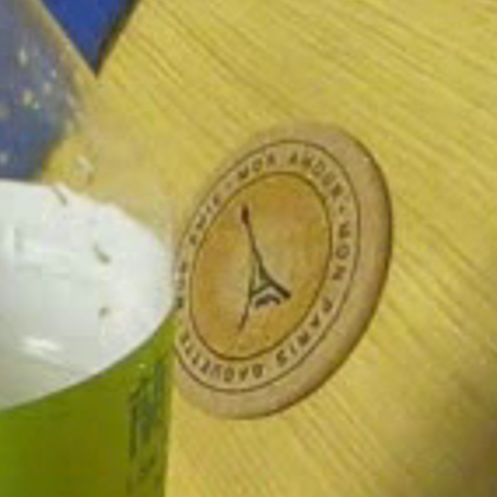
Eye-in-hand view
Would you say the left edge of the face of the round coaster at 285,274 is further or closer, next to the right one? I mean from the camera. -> further
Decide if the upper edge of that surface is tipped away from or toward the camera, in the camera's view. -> away
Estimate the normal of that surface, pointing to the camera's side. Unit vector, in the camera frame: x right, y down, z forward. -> [-0.69, -0.26, -0.68]
